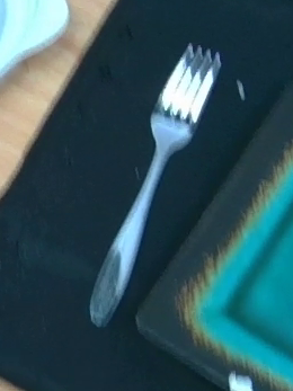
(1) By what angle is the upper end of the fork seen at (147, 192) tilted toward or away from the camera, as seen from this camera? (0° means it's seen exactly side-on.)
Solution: 29° away
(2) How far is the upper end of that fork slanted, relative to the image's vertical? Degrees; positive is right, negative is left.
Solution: 21
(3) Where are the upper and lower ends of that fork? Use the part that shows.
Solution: (203, 47) and (95, 325)
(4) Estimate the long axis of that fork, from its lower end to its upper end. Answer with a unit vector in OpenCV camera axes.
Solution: [0.29, -0.84, 0.46]
